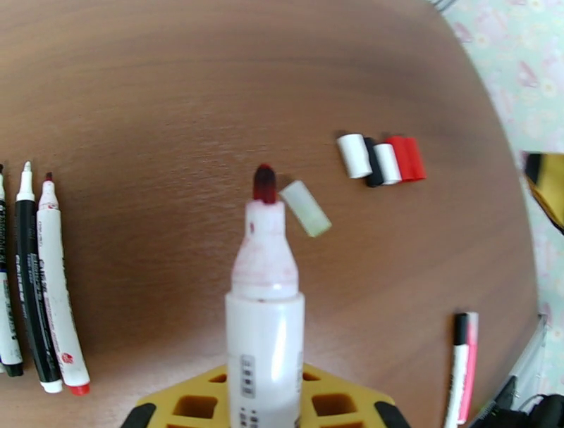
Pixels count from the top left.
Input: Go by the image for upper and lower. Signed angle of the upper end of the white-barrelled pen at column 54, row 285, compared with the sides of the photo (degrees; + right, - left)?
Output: -9
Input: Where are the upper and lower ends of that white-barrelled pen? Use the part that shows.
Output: column 49, row 172 and column 82, row 395
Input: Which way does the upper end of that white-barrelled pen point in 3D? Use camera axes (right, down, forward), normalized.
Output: [-0.22, -0.96, 0.18]
